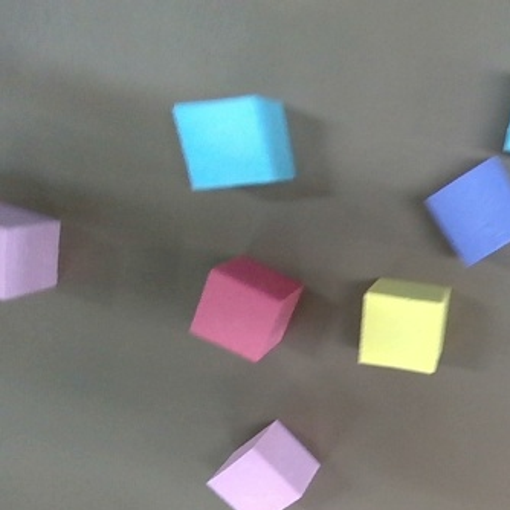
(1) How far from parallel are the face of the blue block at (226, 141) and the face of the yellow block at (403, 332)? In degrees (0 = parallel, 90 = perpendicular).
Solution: 2°
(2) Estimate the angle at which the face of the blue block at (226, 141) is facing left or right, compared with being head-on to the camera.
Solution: left by 23°
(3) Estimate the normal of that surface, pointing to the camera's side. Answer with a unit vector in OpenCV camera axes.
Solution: [-0.36, 0.19, -0.91]
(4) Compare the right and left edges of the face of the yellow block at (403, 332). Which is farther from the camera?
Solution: the left edge
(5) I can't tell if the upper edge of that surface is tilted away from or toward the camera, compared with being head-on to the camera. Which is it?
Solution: toward the camera
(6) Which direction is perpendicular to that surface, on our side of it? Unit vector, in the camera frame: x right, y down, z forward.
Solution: [-0.38, 0.15, -0.91]
